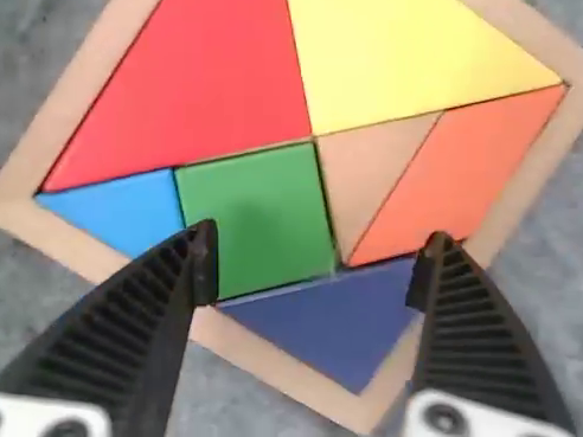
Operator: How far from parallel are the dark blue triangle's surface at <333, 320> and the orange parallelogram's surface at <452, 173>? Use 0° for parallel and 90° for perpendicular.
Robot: 1°
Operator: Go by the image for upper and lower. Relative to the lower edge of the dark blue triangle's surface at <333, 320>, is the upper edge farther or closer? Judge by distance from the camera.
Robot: closer
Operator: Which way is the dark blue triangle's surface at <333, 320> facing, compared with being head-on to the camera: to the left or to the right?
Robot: right
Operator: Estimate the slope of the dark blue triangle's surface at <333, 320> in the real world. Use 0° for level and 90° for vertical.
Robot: 2°
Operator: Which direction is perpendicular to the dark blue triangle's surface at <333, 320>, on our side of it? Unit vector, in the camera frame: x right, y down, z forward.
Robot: x=0.13, y=0.24, z=-0.96
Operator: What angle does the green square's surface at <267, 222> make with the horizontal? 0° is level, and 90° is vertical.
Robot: 2°
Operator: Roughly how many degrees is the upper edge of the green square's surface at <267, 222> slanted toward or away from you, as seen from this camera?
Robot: toward by 13°
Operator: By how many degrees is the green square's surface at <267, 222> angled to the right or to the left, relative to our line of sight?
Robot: right by 5°
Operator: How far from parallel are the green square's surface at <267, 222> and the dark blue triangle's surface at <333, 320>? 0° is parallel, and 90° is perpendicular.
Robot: 2°
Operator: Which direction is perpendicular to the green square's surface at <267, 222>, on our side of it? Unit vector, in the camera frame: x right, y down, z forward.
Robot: x=0.13, y=0.22, z=-0.97
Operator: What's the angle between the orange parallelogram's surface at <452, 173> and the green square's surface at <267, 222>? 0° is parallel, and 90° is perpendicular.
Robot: 1°
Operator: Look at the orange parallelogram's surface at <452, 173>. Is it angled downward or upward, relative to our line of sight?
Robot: down
